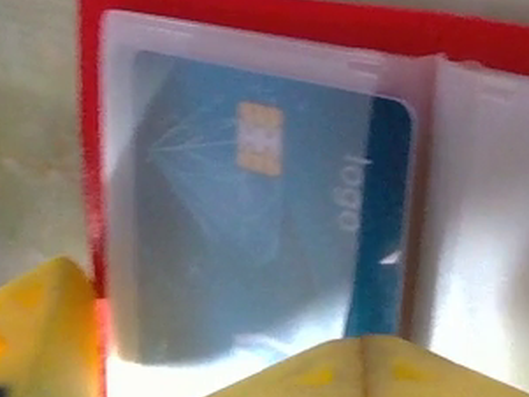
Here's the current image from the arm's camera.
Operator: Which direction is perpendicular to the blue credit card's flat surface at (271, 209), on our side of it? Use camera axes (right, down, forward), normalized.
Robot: x=-0.61, y=0.29, z=-0.74
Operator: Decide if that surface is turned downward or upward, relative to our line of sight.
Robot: down
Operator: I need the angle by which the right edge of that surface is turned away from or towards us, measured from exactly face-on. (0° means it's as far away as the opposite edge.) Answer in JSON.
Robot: {"direction": "towards", "degrees": 39}
